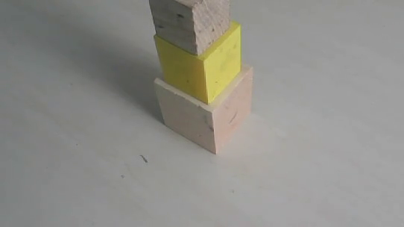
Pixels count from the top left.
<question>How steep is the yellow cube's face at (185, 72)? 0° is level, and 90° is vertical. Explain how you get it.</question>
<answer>Normal (right, down, forward): [-0.59, 0.66, -0.47]
Up: [-0.08, -0.63, -0.77]
Result: 90 degrees.</answer>
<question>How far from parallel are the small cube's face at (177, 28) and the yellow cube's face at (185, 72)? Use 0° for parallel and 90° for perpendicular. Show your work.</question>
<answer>Normal (right, down, forward): [-0.57, 0.64, -0.51]
Other normal: [-0.59, 0.66, -0.47]
Result: 2 degrees.</answer>
